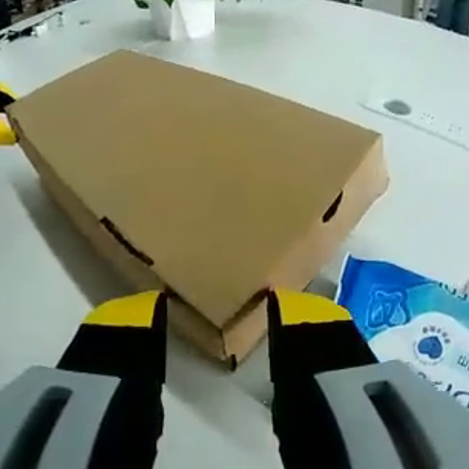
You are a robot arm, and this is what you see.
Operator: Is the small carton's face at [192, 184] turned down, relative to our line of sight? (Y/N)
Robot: N
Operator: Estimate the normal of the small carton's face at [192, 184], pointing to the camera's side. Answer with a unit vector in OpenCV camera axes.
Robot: [-0.06, -0.60, -0.80]
